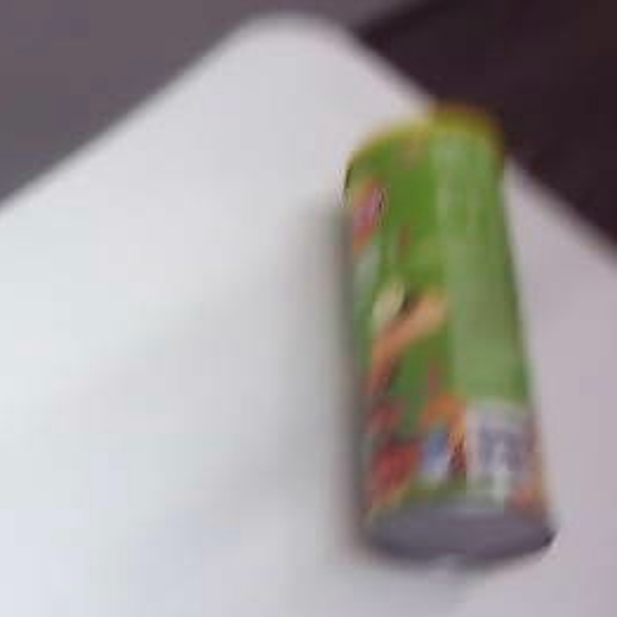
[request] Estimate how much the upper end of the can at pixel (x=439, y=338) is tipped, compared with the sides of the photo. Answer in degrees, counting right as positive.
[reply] -6
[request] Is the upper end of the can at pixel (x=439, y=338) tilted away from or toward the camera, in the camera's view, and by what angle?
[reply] 37 degrees away
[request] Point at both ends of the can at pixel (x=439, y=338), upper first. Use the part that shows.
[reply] (x=416, y=112) and (x=461, y=560)
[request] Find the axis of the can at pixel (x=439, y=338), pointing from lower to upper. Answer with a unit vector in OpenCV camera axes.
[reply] x=-0.04, y=-0.79, z=0.61
